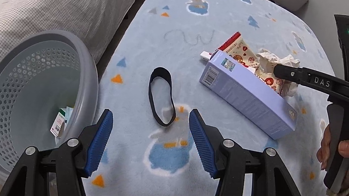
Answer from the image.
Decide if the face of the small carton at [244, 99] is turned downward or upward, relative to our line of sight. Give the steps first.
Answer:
Normal (right, down, forward): x=-0.60, y=0.65, z=-0.46
Result: Down
